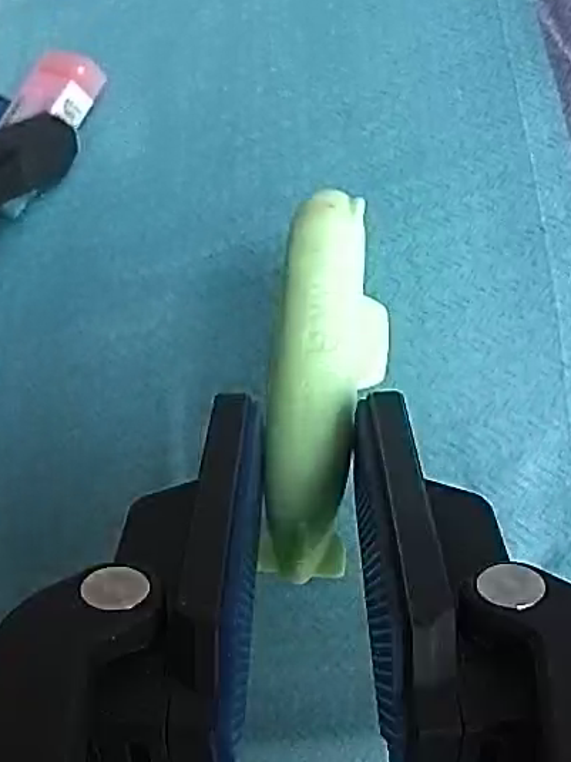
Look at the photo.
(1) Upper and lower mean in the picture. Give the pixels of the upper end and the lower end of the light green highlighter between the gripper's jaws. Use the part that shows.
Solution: (x=339, y=190) and (x=293, y=582)
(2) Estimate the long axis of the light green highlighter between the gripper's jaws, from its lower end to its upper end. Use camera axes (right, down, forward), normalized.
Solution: [0.12, -0.97, 0.23]
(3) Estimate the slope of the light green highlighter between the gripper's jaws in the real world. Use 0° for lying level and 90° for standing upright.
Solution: 5 degrees
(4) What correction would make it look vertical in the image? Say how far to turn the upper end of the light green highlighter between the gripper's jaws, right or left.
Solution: turn it 7 degrees left
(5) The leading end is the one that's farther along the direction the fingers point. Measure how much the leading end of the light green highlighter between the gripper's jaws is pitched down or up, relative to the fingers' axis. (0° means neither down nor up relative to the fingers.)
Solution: 49 degrees up
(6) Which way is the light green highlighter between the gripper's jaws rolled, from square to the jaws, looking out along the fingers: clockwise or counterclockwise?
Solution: clockwise
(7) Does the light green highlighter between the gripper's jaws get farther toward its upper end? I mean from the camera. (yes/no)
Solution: yes
